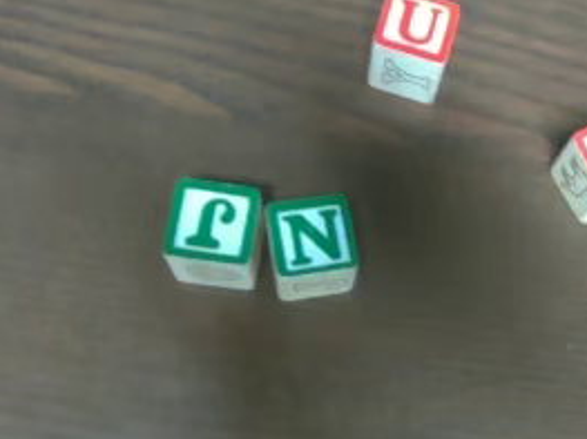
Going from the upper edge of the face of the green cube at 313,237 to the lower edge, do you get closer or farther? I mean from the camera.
Closer.

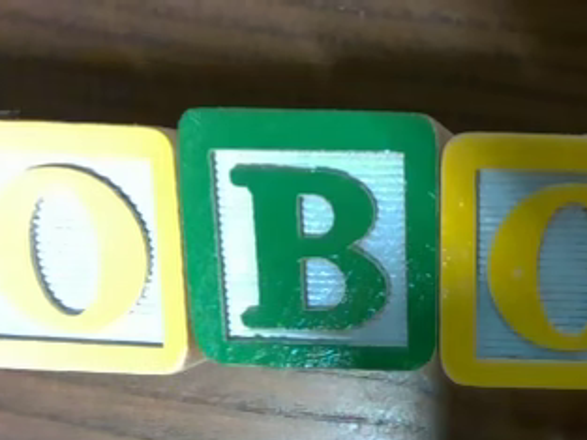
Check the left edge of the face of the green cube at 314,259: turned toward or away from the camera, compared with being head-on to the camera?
Away from the camera.

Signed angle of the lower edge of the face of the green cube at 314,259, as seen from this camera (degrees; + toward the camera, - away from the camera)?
-6

